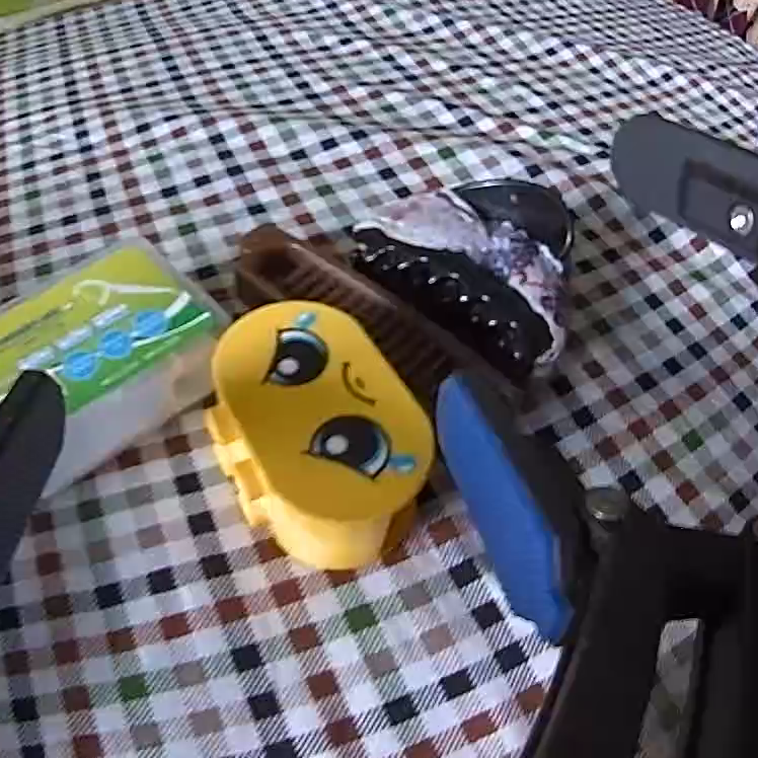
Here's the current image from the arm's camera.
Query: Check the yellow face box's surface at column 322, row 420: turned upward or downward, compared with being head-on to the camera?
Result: up
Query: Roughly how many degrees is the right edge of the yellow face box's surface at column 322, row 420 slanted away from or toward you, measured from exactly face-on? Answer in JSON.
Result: {"direction": "away", "degrees": 1}
